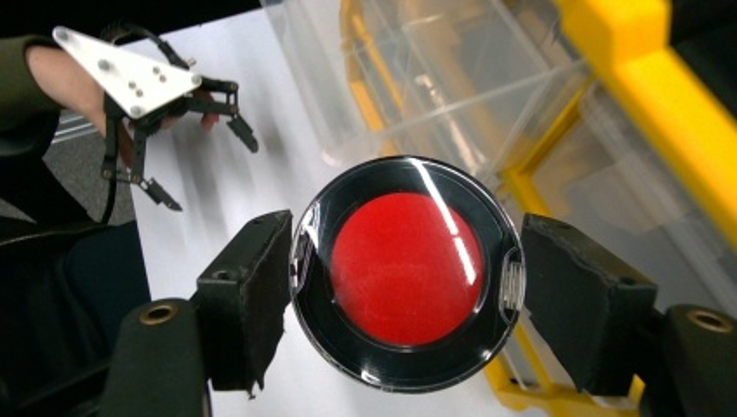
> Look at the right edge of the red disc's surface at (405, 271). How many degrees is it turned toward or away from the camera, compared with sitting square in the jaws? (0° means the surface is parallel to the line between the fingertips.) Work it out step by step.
Normal (right, down, forward): (0.00, -0.26, -0.97)
Line between the fingertips: (1.00, 0.01, 0.01)
Result: toward the camera by 1 degree
